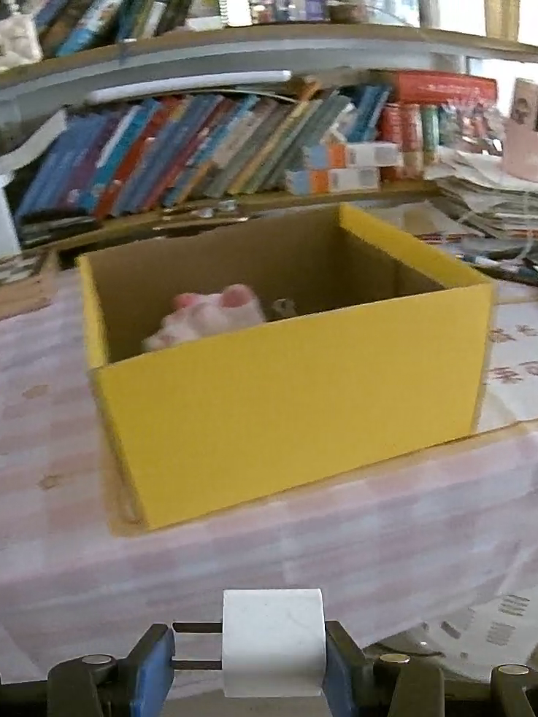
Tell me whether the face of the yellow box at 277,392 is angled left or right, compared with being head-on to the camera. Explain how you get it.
Normal (right, down, forward): x=0.33, y=0.45, z=-0.83
Result: right
